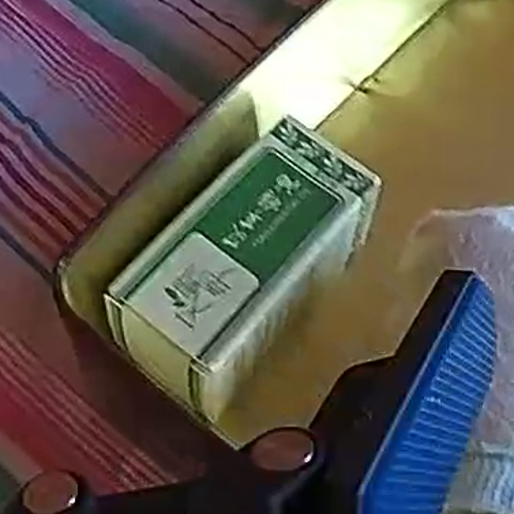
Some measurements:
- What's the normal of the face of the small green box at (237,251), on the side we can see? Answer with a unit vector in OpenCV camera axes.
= (0.07, -0.51, -0.86)
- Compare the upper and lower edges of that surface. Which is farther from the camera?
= Upper.
